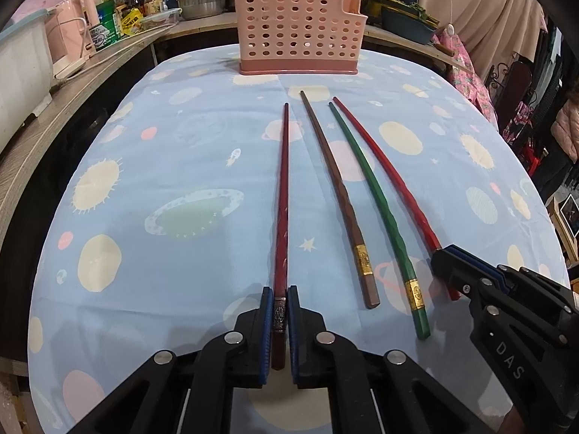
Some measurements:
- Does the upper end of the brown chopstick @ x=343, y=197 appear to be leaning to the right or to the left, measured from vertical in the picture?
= Left.
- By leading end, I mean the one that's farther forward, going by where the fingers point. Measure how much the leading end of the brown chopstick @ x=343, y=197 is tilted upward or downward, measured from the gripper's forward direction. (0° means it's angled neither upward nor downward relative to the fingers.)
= Up by 46°.
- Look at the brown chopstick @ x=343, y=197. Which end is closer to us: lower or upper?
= Lower.
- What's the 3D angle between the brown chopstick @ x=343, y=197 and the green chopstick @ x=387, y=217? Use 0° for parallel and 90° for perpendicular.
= 1°.
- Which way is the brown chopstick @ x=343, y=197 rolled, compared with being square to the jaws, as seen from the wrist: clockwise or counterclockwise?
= CCW.
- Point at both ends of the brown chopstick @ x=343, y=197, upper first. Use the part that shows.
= x=300, y=91 and x=373, y=308
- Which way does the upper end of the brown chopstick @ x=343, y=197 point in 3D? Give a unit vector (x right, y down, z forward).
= (-0.14, -0.84, 0.53)
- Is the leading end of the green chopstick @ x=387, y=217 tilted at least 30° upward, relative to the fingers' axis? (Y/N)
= Y
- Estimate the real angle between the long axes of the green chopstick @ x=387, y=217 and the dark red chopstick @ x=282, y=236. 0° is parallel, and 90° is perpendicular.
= 10°.
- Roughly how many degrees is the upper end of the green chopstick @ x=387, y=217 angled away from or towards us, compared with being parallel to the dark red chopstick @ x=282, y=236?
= Towards by 6°.
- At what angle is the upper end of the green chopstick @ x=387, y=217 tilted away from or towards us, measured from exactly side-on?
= Away by 34°.
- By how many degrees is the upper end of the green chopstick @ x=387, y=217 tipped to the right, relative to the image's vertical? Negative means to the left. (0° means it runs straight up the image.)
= -22
